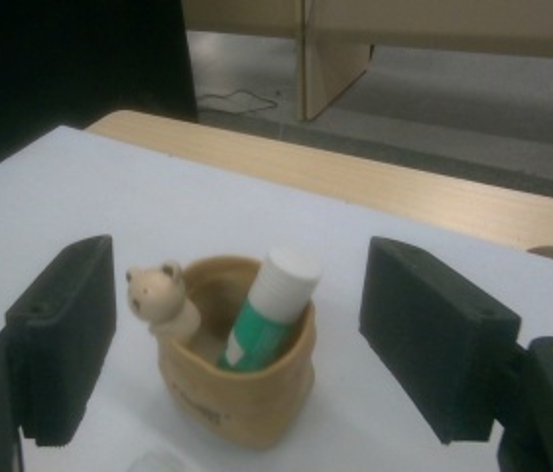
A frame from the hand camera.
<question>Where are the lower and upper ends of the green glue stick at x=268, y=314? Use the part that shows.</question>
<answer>x=235, y=376 and x=301, y=254</answer>
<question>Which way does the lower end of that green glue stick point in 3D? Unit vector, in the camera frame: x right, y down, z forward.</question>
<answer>(-0.42, 0.85, 0.33)</answer>
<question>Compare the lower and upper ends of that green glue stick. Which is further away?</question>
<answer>The lower end.</answer>
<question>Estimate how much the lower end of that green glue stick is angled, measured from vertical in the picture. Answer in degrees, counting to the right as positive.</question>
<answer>-28</answer>
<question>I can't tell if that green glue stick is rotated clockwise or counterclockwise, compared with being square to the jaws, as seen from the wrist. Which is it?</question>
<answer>Clockwise.</answer>
